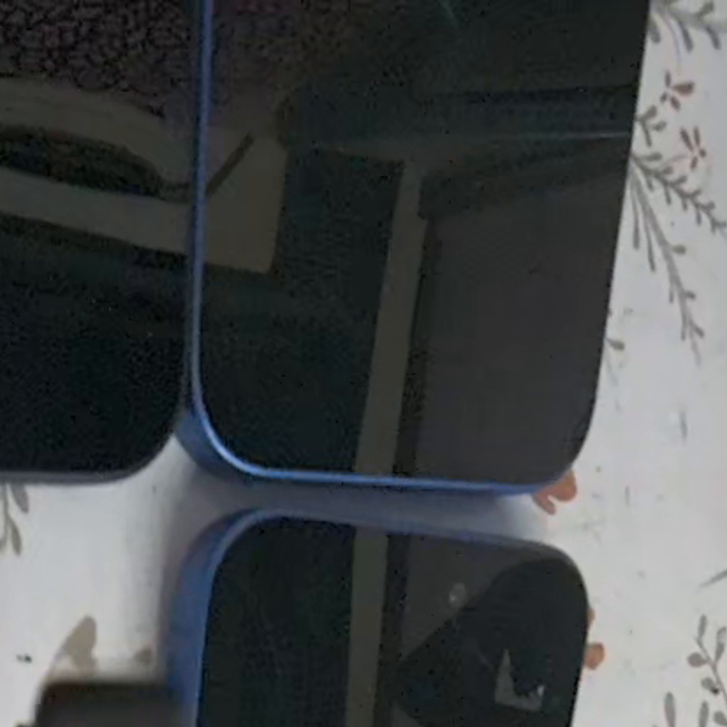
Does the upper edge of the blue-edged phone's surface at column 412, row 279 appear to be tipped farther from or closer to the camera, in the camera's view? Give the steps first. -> Normal (right, down, forward): [0.62, -0.11, -0.77]
Result: farther from the camera
